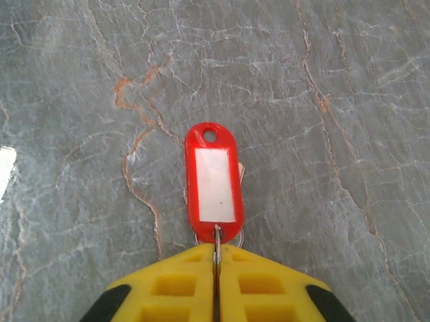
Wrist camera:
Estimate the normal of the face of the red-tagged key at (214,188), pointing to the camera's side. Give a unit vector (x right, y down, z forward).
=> (0.20, -0.30, -0.93)
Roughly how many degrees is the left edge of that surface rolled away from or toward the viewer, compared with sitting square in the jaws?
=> 12° toward
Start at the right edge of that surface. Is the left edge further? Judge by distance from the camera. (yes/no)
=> no
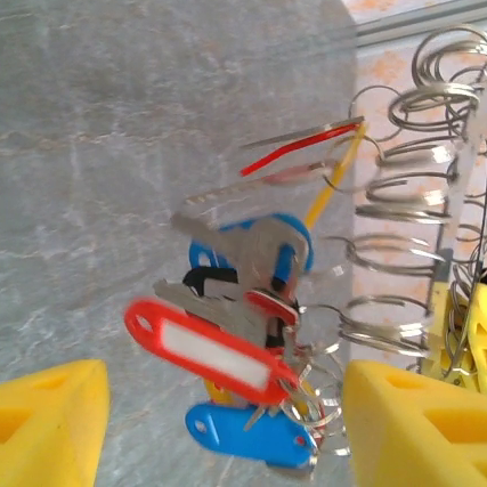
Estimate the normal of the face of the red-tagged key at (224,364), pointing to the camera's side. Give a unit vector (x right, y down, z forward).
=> (0.07, 0.25, -0.97)
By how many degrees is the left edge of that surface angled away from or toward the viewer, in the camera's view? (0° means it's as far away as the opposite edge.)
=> 2° toward
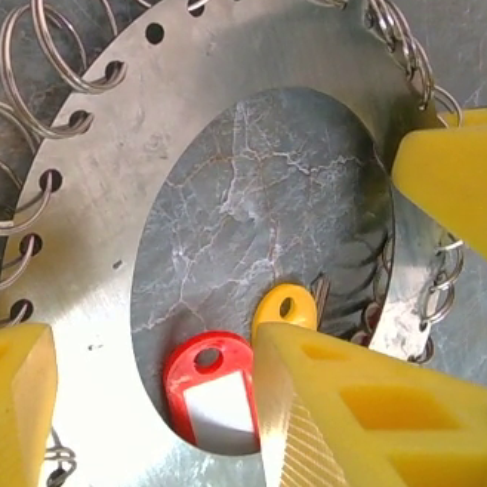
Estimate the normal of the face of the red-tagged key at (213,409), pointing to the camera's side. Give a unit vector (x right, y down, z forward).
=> (0.69, 0.27, -0.67)
